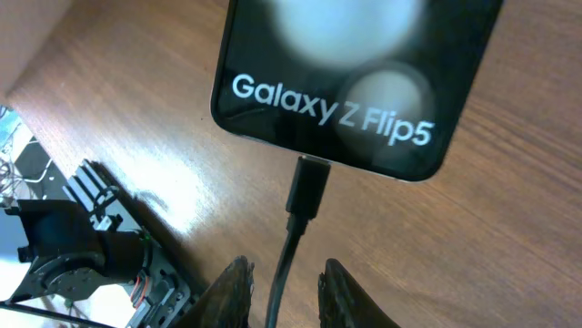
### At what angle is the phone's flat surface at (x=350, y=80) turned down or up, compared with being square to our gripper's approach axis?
Up by 14 deg.

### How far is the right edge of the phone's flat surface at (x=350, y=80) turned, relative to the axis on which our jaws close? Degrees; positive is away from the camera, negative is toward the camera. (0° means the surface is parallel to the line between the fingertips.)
-8

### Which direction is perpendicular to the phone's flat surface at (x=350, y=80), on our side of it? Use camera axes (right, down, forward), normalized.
(-0.14, 0.18, -0.97)

